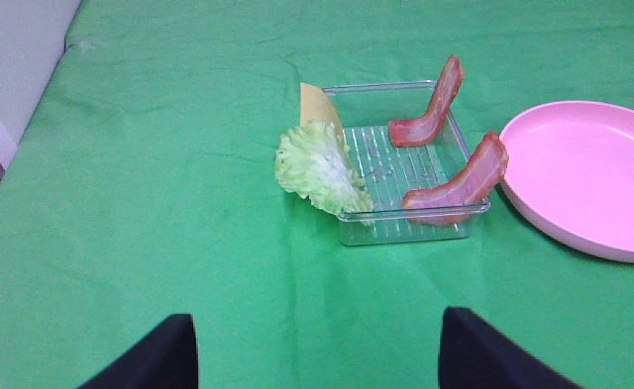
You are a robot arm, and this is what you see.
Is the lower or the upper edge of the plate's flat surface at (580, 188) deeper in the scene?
The upper edge
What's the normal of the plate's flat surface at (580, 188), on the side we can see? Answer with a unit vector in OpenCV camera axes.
x=0.02, y=-0.67, z=-0.74
